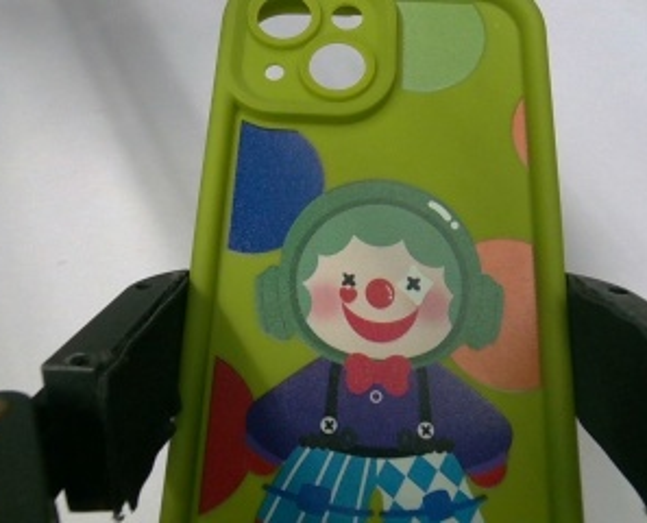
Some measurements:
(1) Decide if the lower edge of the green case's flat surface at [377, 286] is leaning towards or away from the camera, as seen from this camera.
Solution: Towards the camera.
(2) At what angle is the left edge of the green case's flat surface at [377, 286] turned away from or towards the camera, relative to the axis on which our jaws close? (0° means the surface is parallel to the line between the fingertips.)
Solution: 1° away from the camera.
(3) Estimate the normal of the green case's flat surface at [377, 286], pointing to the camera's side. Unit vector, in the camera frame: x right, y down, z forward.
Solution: [-0.02, -0.25, -0.97]
